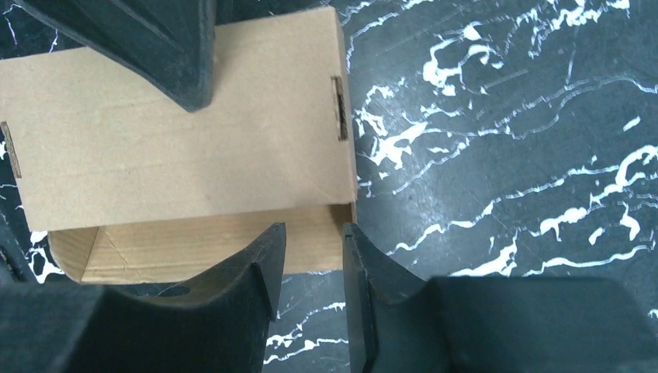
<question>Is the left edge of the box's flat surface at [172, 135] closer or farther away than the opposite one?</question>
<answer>farther away</answer>
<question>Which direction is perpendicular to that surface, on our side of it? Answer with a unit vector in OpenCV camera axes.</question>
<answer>[-0.07, 0.17, -0.98]</answer>
